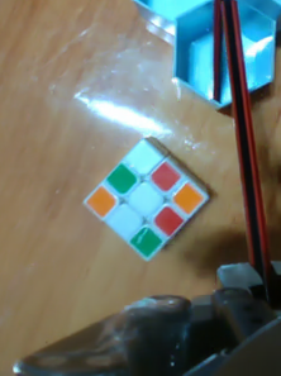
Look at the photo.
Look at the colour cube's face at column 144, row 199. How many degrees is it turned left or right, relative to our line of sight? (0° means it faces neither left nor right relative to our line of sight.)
5 deg left.
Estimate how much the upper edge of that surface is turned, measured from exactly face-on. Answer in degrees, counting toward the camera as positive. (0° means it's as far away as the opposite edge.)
8
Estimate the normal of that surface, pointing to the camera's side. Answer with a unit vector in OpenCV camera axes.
(-0.09, 0.11, -0.99)
